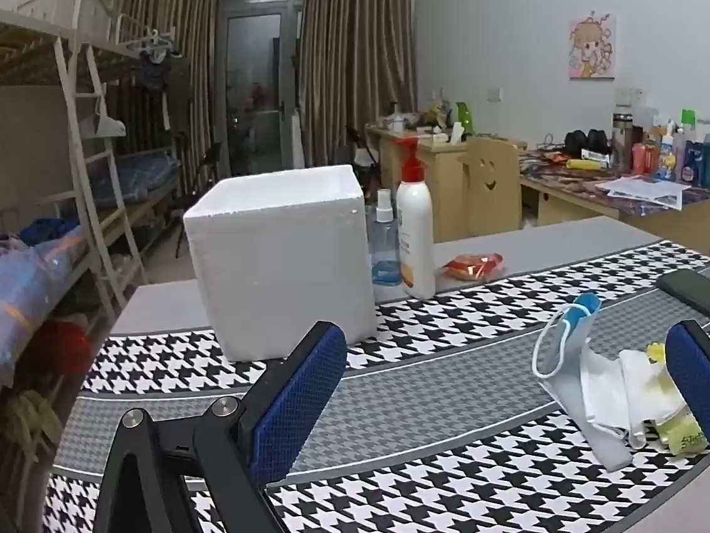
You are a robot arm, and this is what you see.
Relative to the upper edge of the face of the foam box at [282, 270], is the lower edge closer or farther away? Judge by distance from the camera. Farther away.
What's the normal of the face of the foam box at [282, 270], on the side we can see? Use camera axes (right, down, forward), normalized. [0.11, 0.43, -0.90]
